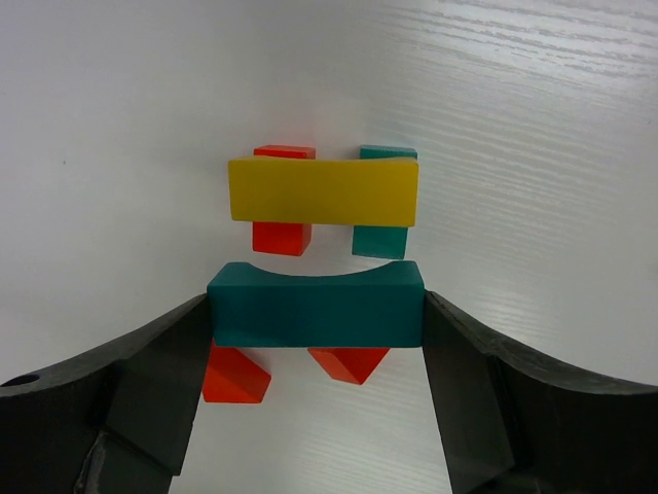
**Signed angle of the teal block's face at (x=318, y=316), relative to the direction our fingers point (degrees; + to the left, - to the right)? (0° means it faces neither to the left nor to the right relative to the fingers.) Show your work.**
Normal (right, down, forward): [-0.07, 0.24, -0.97]
Fingers: [0.00, -0.76, 0.65]
Result: 4

